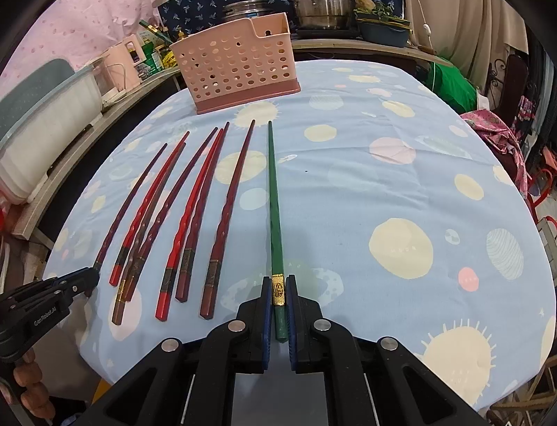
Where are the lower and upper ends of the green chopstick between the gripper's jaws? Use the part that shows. column 281, row 342 and column 270, row 121
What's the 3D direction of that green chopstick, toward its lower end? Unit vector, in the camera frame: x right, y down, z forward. x=0.05, y=0.76, z=-0.65
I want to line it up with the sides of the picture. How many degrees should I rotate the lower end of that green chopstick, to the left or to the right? turn it 3° to the left
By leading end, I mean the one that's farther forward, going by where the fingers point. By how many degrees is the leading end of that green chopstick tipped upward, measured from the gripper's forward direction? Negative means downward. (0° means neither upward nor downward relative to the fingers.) 39
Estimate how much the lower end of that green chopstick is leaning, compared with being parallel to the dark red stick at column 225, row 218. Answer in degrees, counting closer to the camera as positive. 2
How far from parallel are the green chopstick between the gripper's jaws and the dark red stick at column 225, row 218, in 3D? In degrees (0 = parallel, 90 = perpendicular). 6°
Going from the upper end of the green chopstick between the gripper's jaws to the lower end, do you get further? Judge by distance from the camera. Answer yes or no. no
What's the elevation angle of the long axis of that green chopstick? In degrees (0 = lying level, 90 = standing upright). 2°
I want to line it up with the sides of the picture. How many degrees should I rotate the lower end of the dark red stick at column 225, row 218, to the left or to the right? turn it 14° to the right
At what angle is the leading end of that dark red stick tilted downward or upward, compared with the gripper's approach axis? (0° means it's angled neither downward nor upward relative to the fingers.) 41° upward
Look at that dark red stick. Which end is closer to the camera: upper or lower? the lower end
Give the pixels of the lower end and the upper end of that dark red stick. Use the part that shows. column 205, row 318 and column 254, row 119
